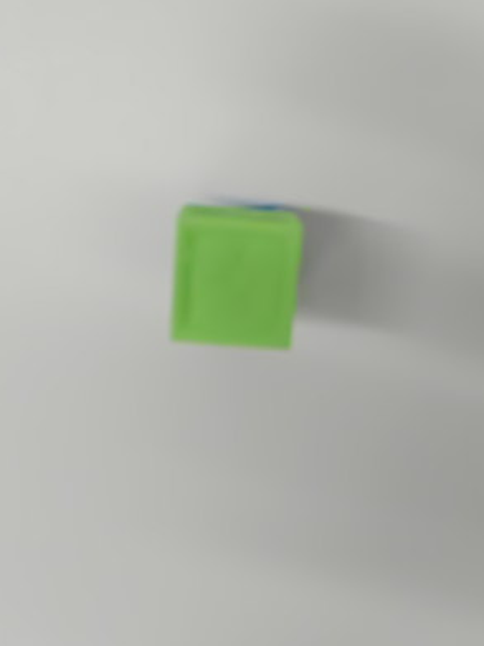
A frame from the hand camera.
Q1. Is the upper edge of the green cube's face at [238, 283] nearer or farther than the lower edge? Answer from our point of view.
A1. nearer

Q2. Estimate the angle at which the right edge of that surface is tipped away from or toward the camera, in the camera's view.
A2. toward by 2°

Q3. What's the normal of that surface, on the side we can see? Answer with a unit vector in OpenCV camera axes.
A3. x=-0.04, y=0.19, z=-0.98

